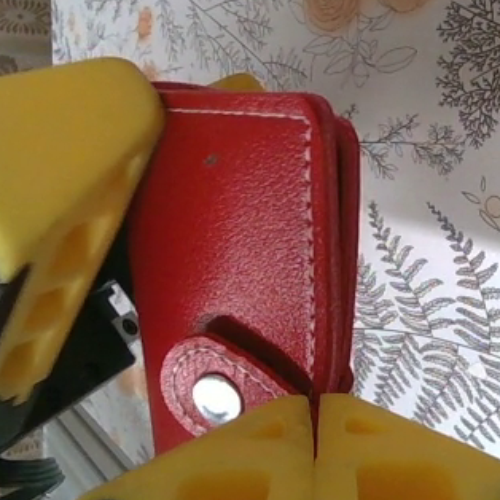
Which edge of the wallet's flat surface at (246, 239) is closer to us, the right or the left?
Right
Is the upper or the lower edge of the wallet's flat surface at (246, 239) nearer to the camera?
Upper
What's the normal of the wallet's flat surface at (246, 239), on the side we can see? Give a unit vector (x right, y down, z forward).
x=-0.66, y=0.26, z=-0.70
